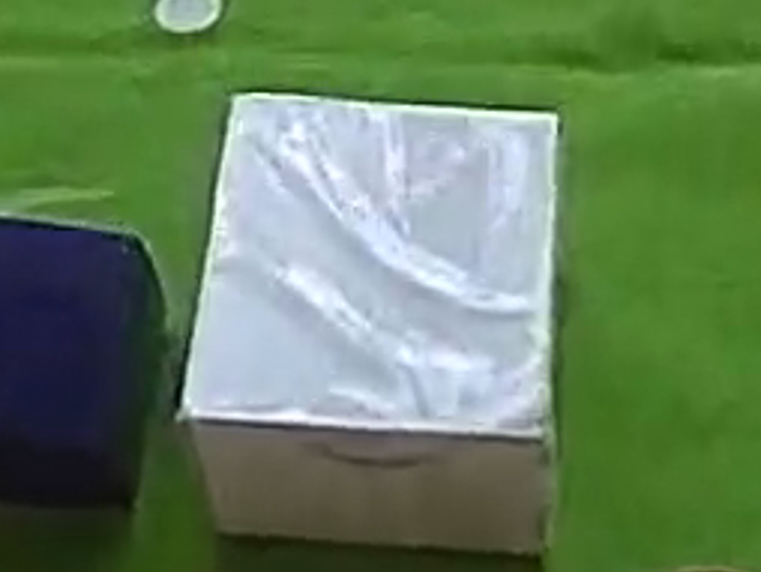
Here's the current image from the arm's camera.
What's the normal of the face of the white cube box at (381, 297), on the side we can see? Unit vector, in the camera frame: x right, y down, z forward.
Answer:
x=-0.05, y=-0.48, z=-0.87
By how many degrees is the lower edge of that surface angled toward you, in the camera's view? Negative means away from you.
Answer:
29
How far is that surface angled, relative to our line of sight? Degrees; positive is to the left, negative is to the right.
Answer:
3
